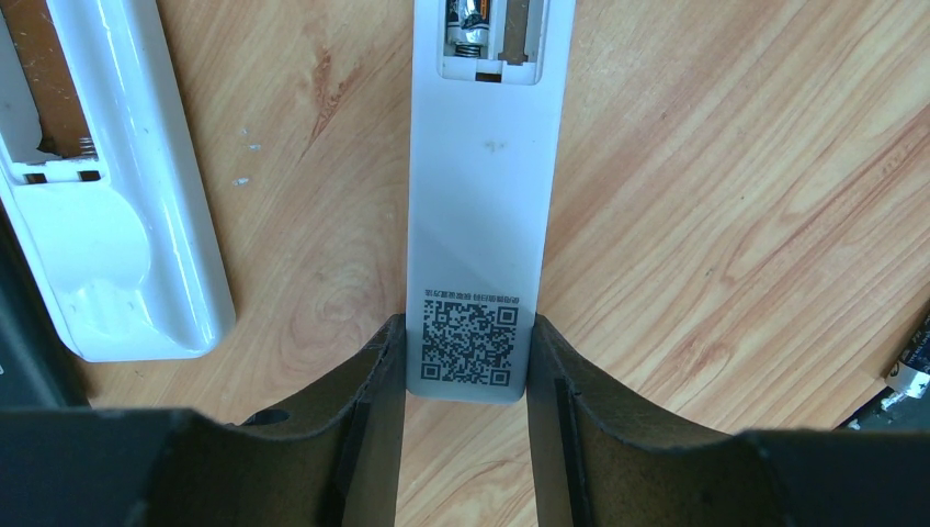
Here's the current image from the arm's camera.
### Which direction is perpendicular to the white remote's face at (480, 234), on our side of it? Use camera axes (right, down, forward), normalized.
x=-0.03, y=0.33, z=-0.94

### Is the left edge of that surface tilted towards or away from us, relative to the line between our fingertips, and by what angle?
1° away from us

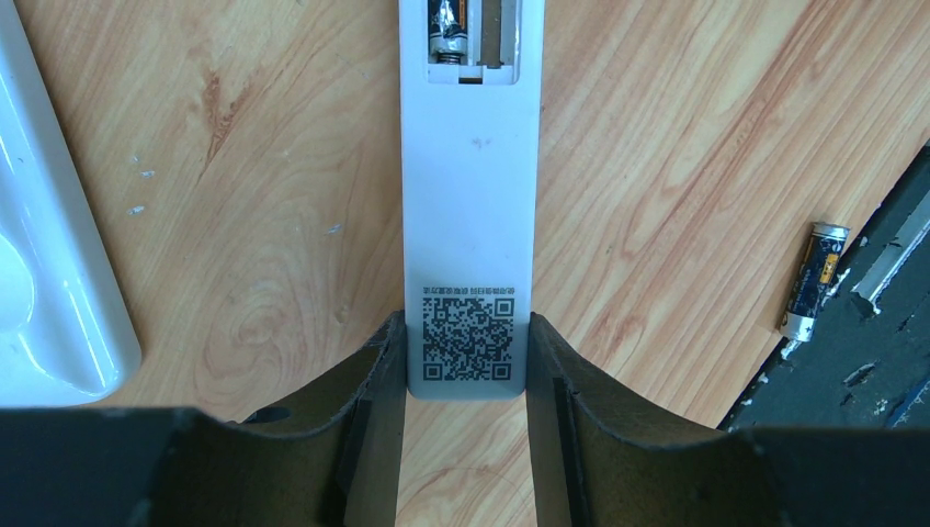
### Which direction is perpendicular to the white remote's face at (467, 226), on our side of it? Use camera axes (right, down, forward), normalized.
x=0.06, y=0.22, z=-0.97

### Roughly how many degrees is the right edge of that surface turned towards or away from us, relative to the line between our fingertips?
4° away from us

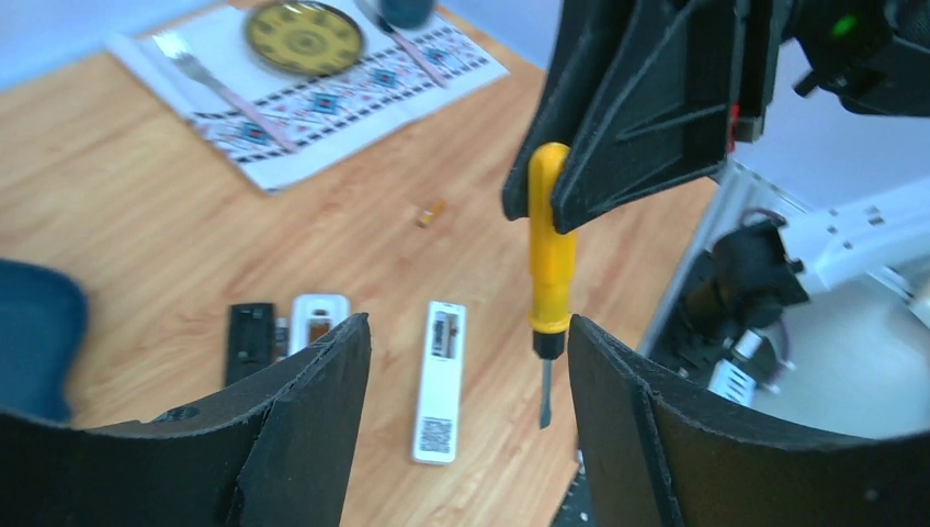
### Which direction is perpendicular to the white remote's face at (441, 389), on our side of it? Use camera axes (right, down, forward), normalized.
x=0.18, y=-0.51, z=-0.84

